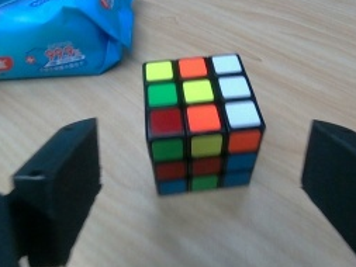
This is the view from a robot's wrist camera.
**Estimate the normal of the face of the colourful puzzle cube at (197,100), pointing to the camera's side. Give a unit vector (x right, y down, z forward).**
(-0.03, -0.61, -0.80)

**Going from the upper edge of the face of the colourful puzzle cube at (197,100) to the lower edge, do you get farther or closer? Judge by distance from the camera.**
Closer.

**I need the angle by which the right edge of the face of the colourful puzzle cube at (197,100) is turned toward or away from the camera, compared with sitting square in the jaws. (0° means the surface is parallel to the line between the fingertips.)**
Toward by 3°.

